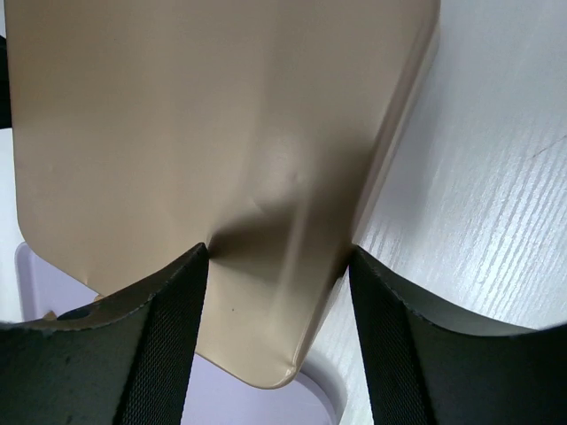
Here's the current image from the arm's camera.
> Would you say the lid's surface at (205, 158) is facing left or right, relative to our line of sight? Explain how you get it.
Normal (right, down, forward): x=-0.39, y=0.27, z=-0.88
Result: Left.
